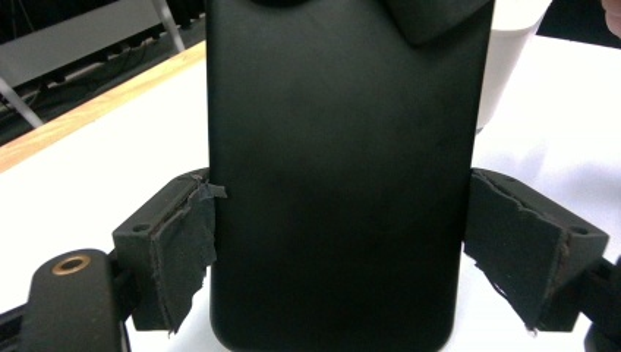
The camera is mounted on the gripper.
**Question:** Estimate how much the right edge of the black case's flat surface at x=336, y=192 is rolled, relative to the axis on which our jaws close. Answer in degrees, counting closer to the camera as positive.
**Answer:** 3

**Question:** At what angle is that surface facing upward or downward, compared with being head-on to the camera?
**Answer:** down by 13 degrees

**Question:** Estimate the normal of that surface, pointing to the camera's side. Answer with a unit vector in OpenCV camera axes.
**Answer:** [-0.05, 0.17, -0.98]

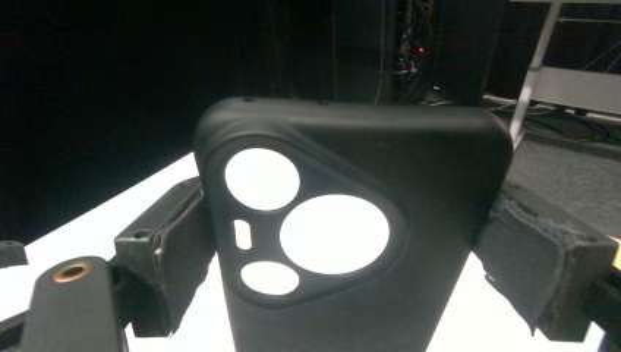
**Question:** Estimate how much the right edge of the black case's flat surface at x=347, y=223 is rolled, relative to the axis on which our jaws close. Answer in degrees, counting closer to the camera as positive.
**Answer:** 0

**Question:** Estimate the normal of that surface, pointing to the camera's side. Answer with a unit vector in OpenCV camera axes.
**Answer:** [0.00, 0.43, -0.90]

